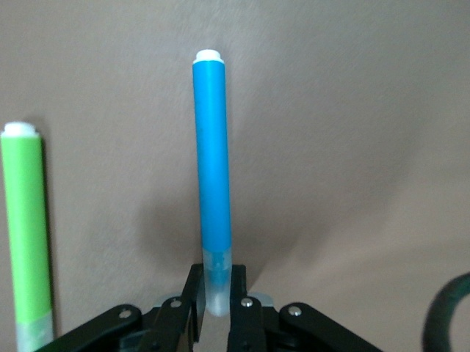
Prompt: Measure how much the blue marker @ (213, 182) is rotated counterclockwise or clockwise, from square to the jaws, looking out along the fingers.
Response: CCW by 2°

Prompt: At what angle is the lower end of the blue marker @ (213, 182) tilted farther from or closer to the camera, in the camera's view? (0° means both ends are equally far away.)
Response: farther by 10°

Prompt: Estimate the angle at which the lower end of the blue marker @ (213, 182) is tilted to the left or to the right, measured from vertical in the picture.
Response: right by 3°

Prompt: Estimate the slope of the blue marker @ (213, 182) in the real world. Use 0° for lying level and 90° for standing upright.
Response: 2°

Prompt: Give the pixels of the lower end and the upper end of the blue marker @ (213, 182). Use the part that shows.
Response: (220, 315) and (207, 50)

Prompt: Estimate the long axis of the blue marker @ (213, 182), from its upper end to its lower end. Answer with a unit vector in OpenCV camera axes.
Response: [0.04, 0.99, 0.13]

